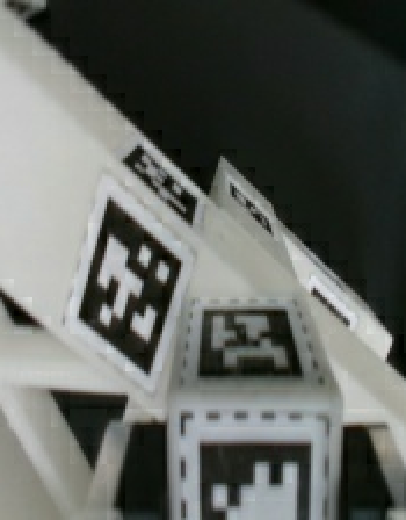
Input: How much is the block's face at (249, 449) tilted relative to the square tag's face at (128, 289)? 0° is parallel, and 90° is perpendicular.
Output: 2°.
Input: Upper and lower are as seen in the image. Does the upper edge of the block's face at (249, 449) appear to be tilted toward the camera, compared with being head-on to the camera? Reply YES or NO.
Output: YES
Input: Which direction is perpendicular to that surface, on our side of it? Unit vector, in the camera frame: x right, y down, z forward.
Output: (-0.05, 0.24, -0.97)
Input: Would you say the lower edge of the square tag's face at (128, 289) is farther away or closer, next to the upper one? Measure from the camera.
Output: Farther away.
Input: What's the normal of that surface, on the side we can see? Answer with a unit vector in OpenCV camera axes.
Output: (-0.06, 0.28, -0.96)
